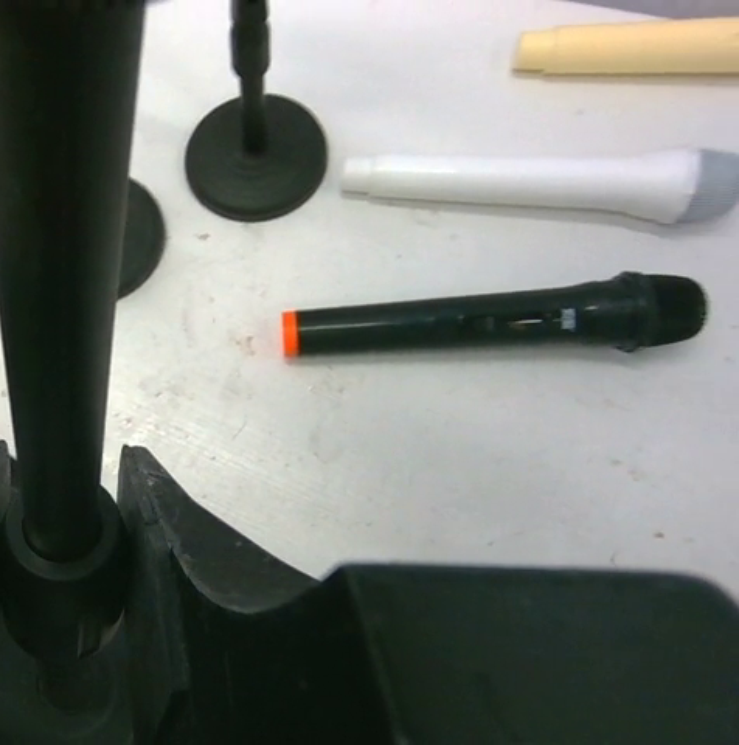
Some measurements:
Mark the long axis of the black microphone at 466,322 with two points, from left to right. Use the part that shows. 283,333 and 705,307
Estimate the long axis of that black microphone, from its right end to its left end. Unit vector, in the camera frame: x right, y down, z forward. (-1.00, 0.05, -0.07)
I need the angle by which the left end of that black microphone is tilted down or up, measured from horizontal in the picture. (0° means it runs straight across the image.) down by 4°
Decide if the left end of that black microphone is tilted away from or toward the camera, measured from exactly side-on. toward
